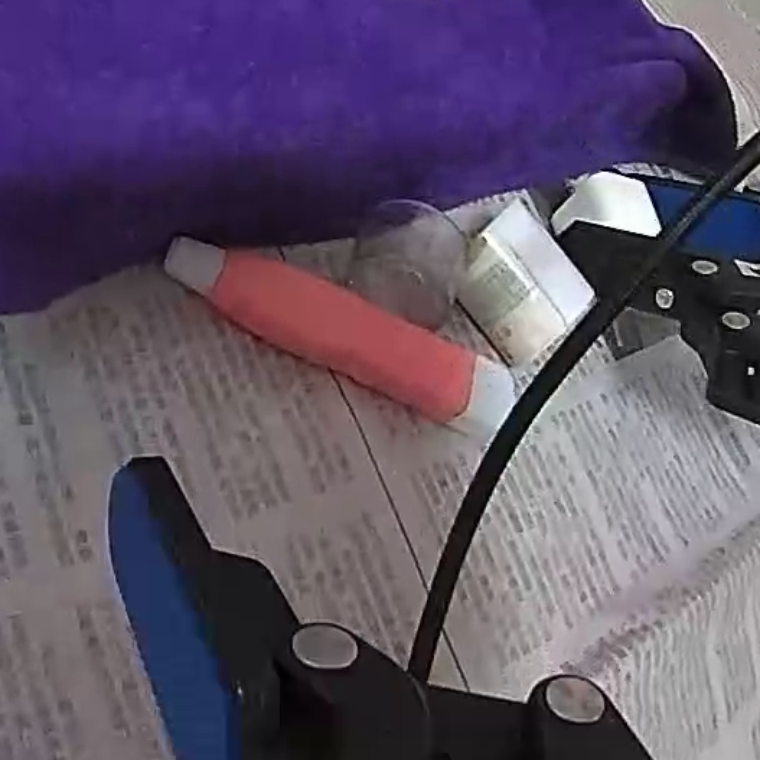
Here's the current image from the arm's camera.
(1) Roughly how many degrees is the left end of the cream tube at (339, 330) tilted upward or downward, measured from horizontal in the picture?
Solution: Upward by 26 deg.
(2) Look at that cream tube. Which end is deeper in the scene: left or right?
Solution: The right end.
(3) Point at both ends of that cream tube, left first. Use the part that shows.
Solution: (169, 248) and (506, 414)
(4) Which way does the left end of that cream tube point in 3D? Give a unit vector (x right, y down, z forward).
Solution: (-0.85, -0.41, -0.34)
